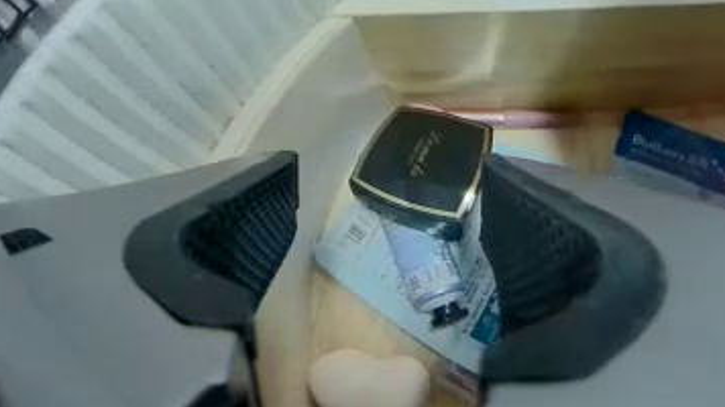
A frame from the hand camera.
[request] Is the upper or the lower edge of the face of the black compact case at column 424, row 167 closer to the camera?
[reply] Lower
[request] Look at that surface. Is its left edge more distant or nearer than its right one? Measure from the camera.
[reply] More distant
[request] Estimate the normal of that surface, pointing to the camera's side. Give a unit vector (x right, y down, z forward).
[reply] (-0.32, -0.24, -0.92)
